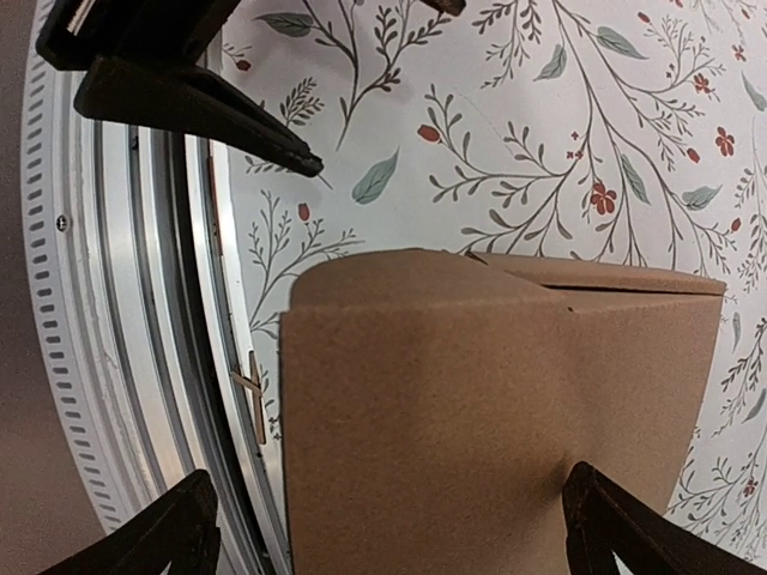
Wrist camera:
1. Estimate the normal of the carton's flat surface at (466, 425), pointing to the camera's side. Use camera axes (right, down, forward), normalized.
x=0.33, y=0.13, z=-0.94
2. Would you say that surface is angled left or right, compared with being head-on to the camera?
Right.
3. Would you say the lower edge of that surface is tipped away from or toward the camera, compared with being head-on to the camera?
Away.
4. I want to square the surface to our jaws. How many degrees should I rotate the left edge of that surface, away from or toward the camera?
Turn it away from the camera by 20°.
